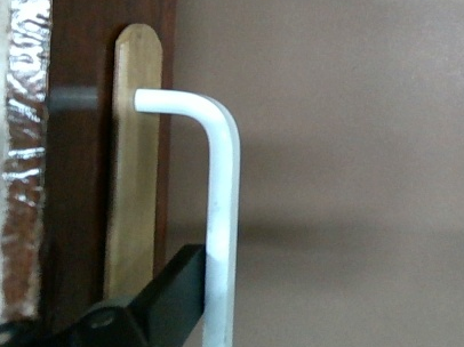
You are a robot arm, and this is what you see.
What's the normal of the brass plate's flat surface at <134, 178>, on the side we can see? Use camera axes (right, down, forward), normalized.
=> x=0.88, y=0.08, z=-0.46
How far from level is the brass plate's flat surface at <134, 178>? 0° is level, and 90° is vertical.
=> 79 degrees
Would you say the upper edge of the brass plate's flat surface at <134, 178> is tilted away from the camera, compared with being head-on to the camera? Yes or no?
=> no
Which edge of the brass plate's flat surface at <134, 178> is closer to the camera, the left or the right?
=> the left edge
